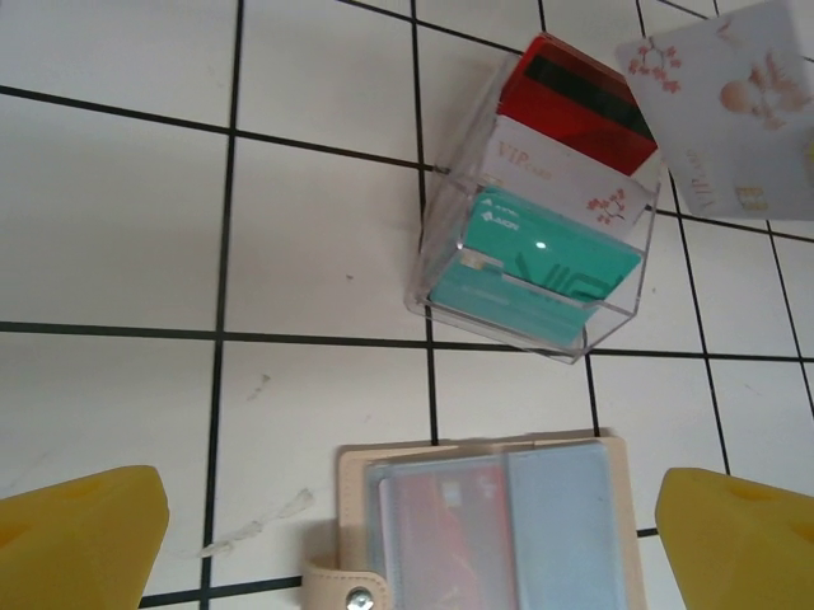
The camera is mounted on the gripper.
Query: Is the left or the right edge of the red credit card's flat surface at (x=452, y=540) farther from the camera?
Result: right
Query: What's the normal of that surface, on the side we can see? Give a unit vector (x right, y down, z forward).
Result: x=0.35, y=-0.26, z=-0.90
